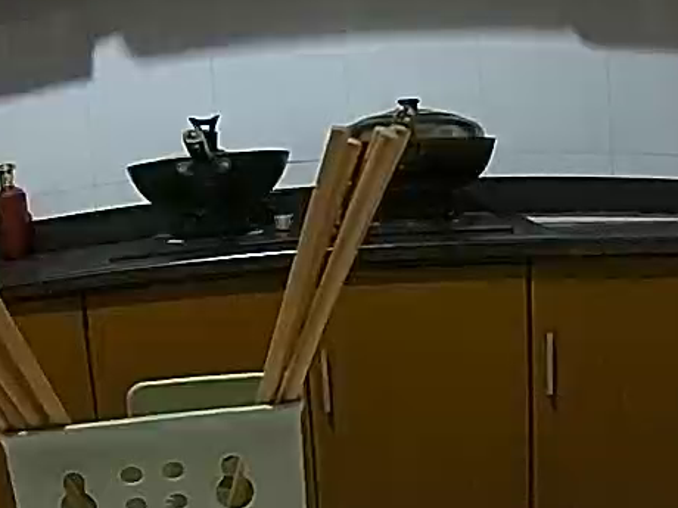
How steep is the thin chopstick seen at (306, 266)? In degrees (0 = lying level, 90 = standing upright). 64 degrees
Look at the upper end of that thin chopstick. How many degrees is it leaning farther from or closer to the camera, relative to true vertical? 18 degrees closer
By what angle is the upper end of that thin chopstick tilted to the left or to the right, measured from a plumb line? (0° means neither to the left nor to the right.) 20 degrees right
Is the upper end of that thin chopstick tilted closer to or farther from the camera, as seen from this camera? Closer
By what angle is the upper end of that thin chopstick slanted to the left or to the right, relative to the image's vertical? 18 degrees right
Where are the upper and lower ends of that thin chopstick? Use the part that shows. (350, 131) and (264, 403)
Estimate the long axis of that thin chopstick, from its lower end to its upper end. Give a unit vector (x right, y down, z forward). x=0.29, y=-0.90, z=-0.33
